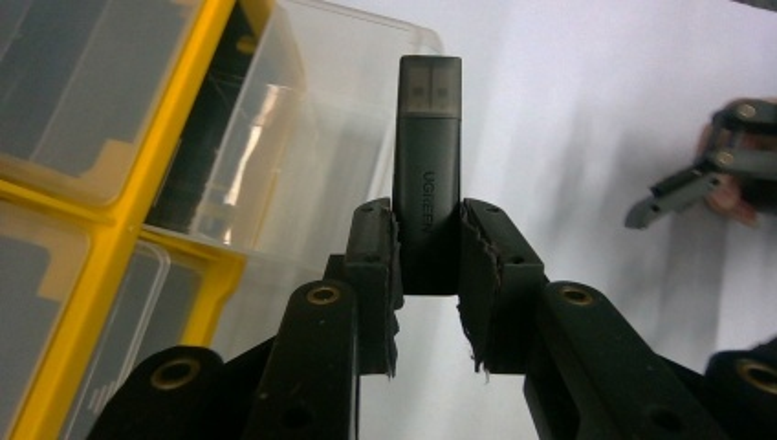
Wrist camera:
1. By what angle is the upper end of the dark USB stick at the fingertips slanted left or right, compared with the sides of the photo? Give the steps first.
Ends: upper (x=430, y=57); lower (x=428, y=294)
Result: Right by 1°.
